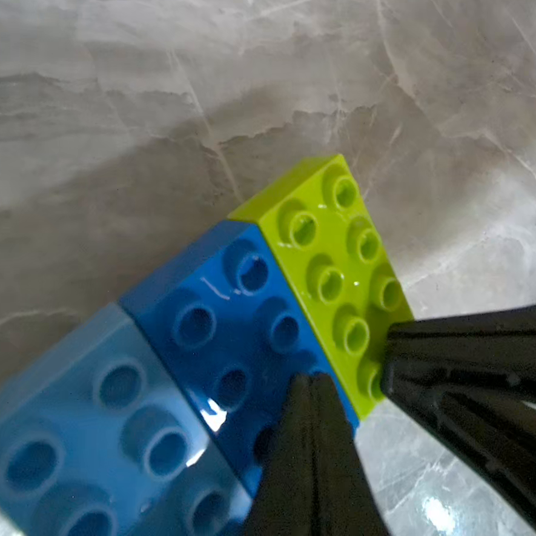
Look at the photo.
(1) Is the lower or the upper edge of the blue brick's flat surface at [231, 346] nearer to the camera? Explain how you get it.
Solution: Normal (right, down, forward): x=0.45, y=0.09, z=-0.89
Result: Upper.
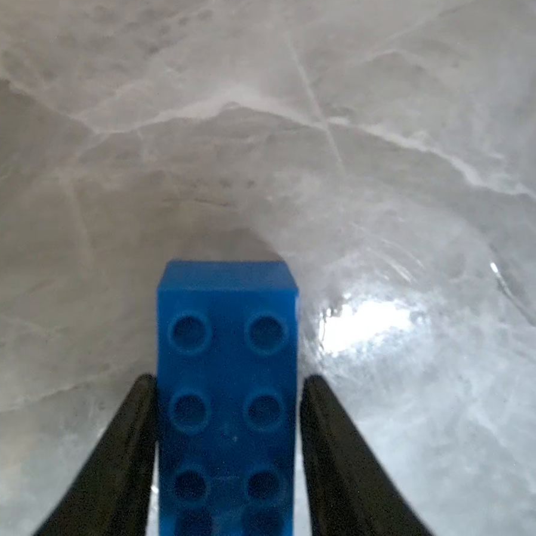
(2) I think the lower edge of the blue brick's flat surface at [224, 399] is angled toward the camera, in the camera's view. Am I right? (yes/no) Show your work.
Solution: Normal (right, down, forward): x=0.10, y=0.25, z=-0.96
Result: No.
